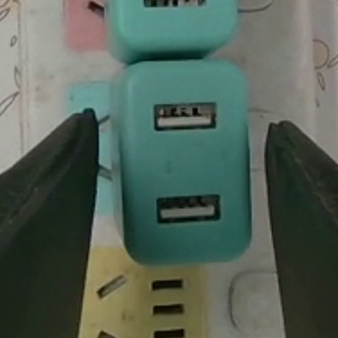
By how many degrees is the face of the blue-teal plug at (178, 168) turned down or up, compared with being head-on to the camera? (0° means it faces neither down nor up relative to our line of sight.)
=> 6° down
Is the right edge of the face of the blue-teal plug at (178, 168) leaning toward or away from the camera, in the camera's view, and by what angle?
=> 6° away
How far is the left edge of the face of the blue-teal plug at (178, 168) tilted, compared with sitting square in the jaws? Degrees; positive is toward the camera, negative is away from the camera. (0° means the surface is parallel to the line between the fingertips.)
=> 7
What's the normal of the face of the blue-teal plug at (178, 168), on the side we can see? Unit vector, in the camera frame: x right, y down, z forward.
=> x=0.10, y=0.11, z=-0.99
